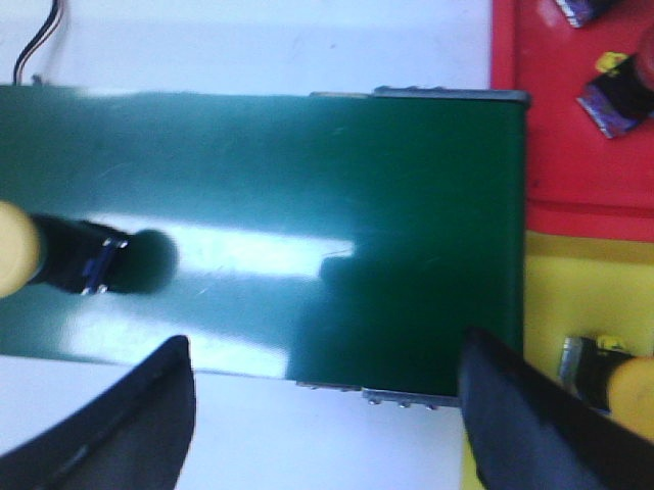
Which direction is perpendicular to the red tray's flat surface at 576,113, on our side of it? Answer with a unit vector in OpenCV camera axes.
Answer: [-0.08, -0.06, -1.00]
